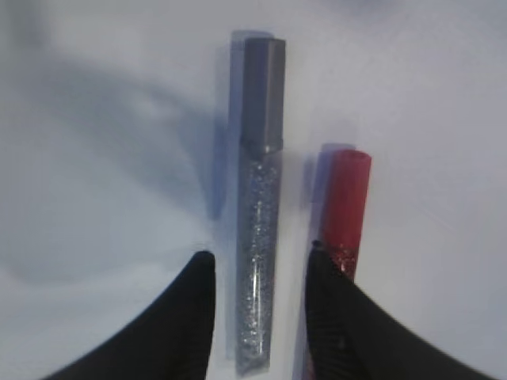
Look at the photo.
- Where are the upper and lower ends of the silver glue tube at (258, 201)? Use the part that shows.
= (265, 38) and (250, 376)
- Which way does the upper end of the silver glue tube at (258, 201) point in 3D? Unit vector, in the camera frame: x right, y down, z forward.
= [0.04, -0.93, -0.38]
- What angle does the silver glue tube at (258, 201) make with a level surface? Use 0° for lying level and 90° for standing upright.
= 2 degrees
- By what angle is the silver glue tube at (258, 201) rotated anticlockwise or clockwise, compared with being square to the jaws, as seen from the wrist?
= 2 degrees clockwise
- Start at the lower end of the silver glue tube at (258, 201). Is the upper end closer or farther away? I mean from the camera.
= Closer
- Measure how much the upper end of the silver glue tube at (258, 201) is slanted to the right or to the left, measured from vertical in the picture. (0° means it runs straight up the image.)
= 3 degrees to the right
